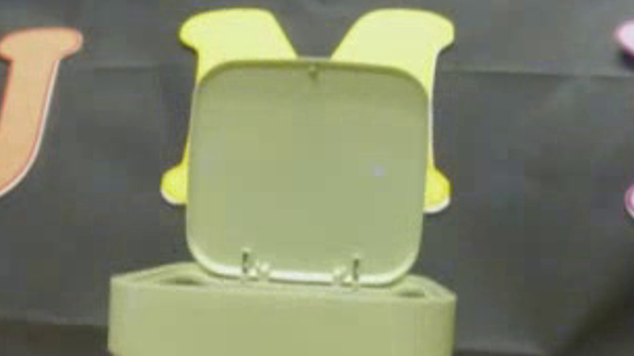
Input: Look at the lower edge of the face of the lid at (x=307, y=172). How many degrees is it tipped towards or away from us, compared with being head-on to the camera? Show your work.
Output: Normal (right, down, forward): x=-0.05, y=-0.05, z=-1.00
Result: 3 degrees towards.
